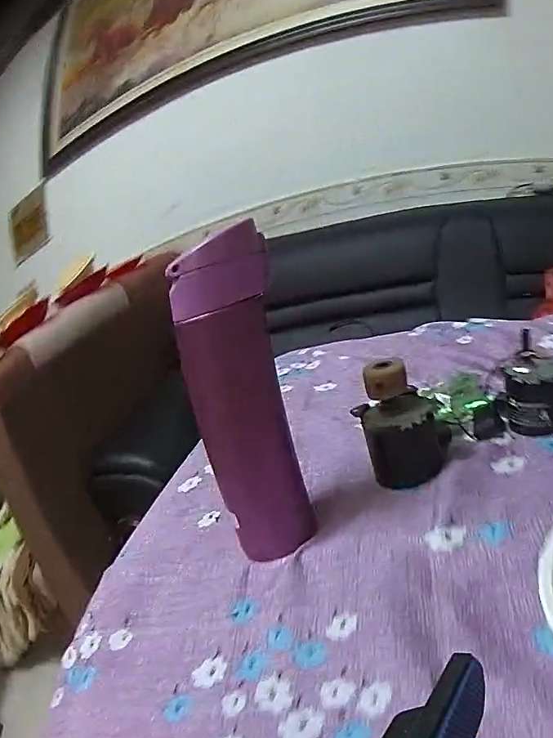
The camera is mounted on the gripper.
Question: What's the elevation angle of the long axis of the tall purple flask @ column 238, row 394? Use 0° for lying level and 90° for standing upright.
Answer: 81 deg

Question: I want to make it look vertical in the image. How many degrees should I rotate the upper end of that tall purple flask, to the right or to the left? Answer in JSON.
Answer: {"turn": "right", "degrees": 11}

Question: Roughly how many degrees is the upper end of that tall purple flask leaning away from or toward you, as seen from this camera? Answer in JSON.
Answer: {"direction": "toward", "degrees": 14}

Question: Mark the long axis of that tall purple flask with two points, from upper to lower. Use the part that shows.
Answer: column 218, row 226 and column 283, row 557

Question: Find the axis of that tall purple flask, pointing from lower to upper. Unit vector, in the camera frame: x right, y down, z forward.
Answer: x=-0.21, y=-0.96, z=-0.20

